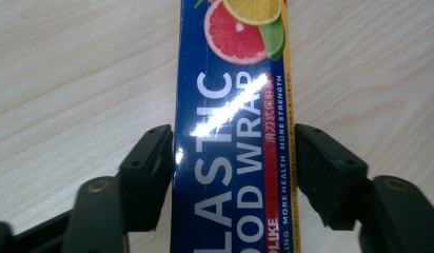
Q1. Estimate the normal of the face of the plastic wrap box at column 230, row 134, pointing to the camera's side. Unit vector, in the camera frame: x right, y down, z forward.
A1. x=0.02, y=-0.26, z=-0.97

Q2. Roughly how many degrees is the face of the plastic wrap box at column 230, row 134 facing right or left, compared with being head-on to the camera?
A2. Right by 4 degrees

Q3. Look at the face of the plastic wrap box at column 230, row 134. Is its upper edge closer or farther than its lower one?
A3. Farther

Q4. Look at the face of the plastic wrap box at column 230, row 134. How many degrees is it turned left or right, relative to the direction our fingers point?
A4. Left by 1 degree

